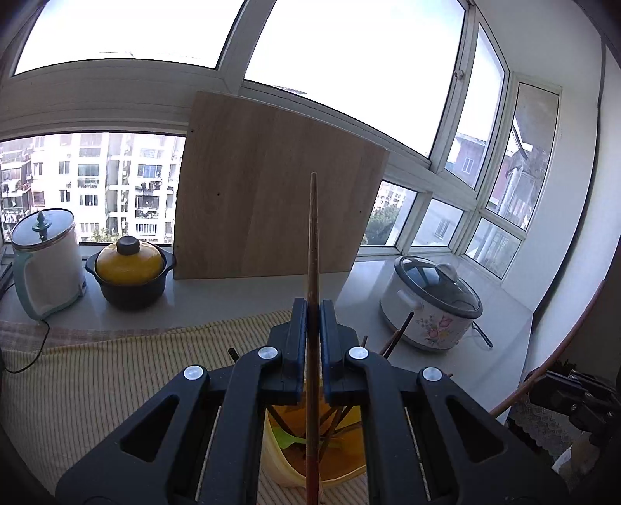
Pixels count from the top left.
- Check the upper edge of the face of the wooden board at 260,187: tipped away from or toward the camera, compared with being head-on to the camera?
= Toward.
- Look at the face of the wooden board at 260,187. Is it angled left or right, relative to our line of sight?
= Right.
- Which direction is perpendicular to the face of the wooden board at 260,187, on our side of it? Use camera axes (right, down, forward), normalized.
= x=0.51, y=0.45, z=-0.73
